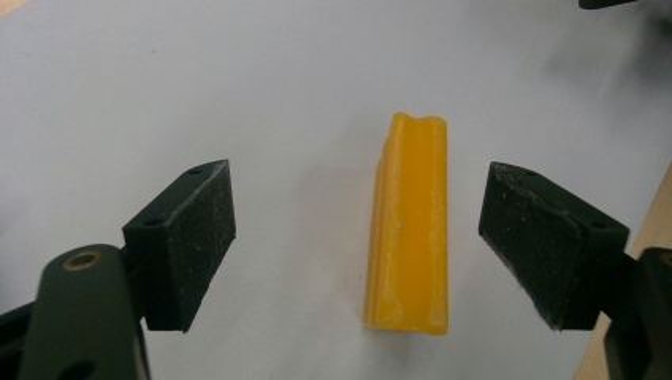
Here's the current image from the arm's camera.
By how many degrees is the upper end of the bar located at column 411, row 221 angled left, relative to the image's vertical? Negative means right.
-3

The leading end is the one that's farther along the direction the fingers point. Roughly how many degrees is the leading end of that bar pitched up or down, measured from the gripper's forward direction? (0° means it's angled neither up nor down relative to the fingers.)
49° up

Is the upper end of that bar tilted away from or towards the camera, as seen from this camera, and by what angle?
21° away

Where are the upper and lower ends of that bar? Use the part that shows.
column 416, row 113 and column 404, row 333

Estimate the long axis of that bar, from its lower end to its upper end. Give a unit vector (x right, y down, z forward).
(0.14, -0.91, 0.39)

